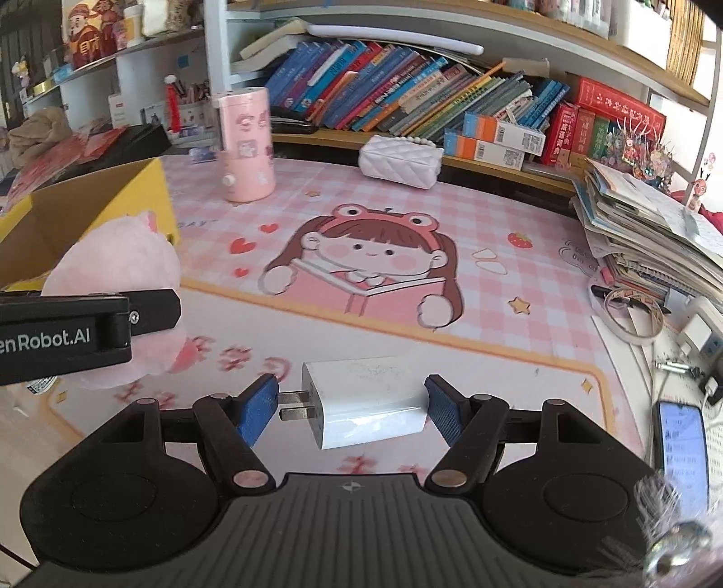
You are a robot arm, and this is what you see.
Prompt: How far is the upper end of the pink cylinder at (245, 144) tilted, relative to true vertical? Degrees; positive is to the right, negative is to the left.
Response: 4

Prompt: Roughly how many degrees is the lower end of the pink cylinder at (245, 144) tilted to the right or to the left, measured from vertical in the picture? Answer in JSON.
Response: {"direction": "right", "degrees": 2}

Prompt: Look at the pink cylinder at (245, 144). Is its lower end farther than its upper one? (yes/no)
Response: Yes

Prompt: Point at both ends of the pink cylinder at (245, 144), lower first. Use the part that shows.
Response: (249, 202) and (244, 87)

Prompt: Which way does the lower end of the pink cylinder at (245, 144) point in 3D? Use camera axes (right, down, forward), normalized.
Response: (-0.10, 0.76, 0.64)

